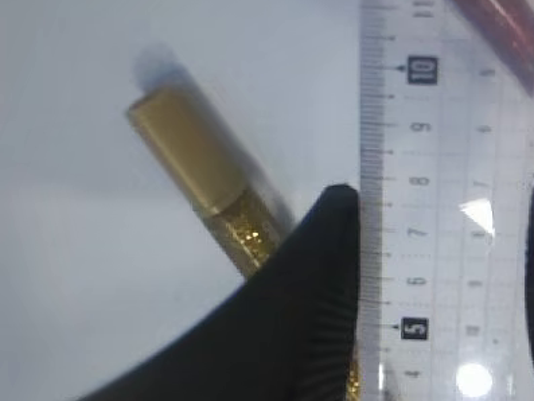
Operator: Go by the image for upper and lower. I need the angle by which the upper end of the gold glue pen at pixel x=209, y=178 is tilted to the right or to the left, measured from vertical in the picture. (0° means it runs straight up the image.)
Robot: to the left by 32°
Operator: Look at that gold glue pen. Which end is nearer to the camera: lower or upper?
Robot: the upper end
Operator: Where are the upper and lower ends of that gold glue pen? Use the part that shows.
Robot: x=154, y=91 and x=264, y=265
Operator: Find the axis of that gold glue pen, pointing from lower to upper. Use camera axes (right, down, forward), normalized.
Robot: (-0.48, -0.79, -0.38)
